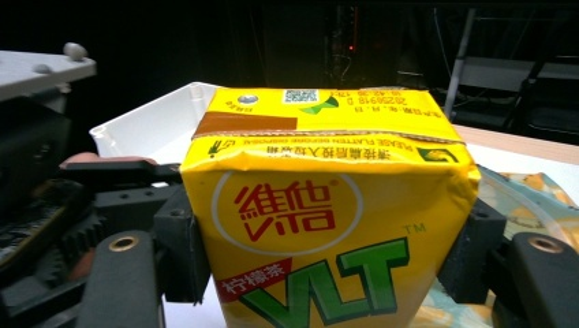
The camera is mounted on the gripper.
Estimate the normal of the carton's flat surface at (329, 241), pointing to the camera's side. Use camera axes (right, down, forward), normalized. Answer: x=-0.03, y=0.53, z=-0.85
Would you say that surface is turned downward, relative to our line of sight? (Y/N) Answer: Y
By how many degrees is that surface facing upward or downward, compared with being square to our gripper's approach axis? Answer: Down by 14°
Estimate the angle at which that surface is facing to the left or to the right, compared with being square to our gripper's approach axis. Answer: Left by 2°
